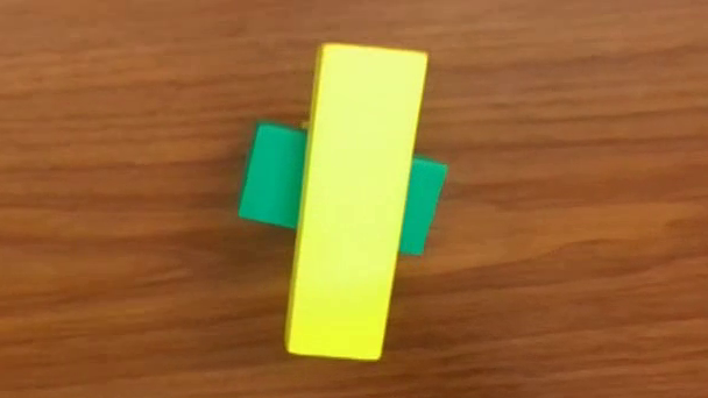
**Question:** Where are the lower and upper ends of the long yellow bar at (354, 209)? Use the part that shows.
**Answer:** (334, 358) and (376, 47)

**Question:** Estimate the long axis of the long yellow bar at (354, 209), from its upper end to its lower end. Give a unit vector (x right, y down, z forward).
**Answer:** [-0.12, 0.99, 0.10]

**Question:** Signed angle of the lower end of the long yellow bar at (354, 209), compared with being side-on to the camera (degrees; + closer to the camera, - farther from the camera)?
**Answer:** -7

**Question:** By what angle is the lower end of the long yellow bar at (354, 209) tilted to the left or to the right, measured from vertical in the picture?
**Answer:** 8 deg left.

